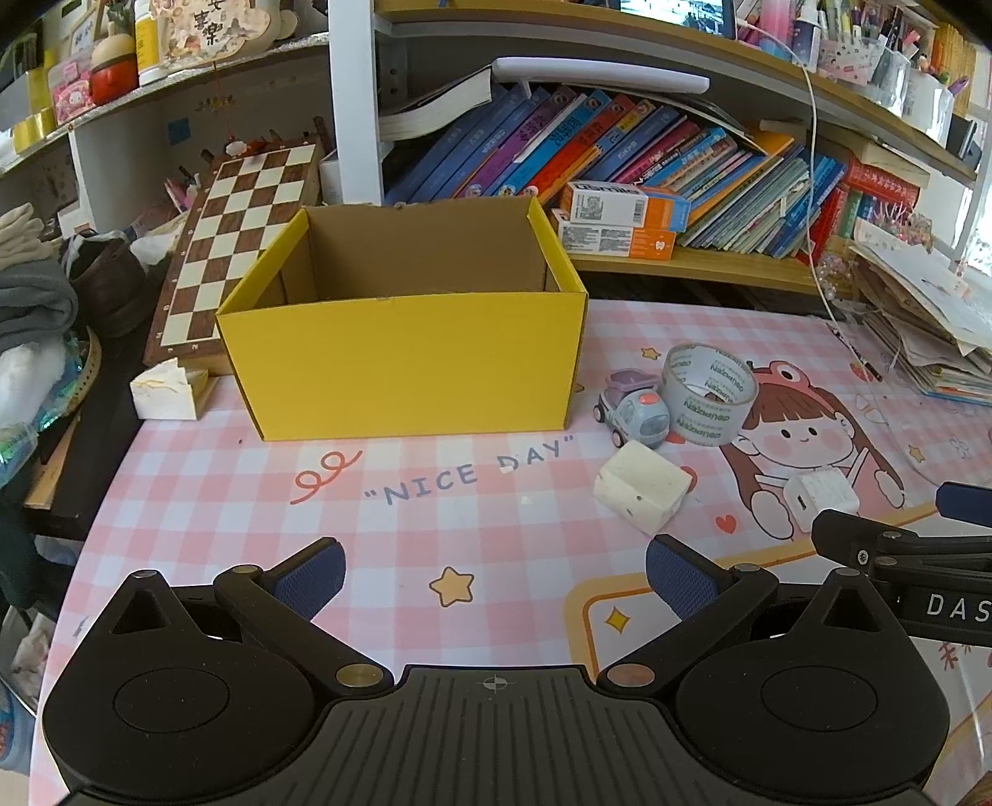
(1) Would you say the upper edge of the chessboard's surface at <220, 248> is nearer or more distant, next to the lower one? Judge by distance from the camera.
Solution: more distant
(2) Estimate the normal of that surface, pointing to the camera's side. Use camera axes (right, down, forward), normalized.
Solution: [0.05, -0.33, -0.94]
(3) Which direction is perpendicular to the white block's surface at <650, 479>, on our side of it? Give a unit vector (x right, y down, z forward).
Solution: [0.02, -0.75, -0.66]
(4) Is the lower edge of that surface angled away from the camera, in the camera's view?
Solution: no
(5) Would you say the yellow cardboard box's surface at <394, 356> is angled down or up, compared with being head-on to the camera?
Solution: down
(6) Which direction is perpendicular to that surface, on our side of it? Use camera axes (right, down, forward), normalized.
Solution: [0.08, 0.67, -0.74]
